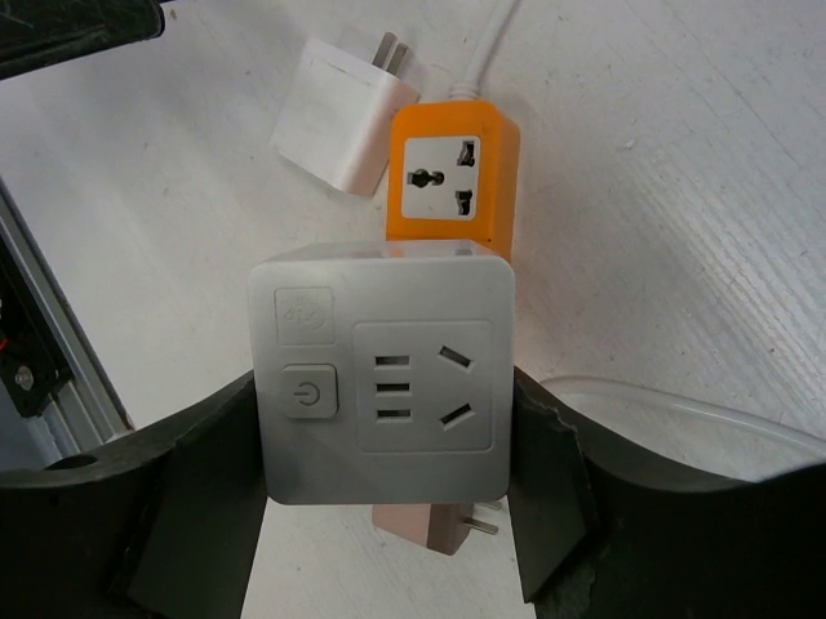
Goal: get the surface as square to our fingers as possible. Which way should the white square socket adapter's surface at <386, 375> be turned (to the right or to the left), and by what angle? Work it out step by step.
Normal (right, down, forward): x=0.01, y=0.16, z=-0.99
Fingers: x=0.01, y=-0.77, z=0.64
Result: Turn it left by 1 degree
